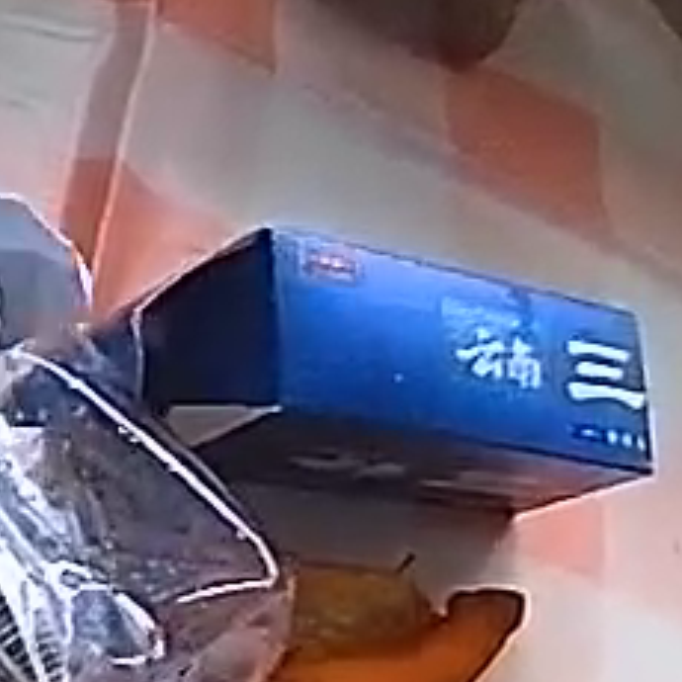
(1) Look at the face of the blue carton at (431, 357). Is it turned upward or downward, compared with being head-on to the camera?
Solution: Up
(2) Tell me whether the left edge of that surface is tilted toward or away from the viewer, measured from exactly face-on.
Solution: Toward
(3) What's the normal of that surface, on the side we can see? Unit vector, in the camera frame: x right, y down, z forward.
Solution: (0.56, -0.35, -0.75)
